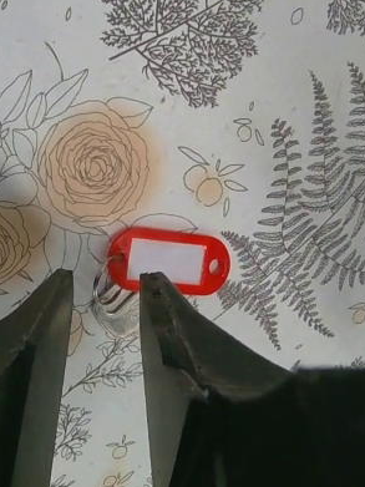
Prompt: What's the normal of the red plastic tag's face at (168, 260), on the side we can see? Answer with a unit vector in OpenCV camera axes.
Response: [0.47, 0.23, -0.85]

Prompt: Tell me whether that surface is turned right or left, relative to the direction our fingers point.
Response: Right.

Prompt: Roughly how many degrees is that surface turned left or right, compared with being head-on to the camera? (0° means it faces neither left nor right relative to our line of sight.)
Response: Right by 27°.

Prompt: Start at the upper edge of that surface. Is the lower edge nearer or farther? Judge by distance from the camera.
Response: Farther.

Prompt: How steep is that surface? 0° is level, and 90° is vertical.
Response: 1°.

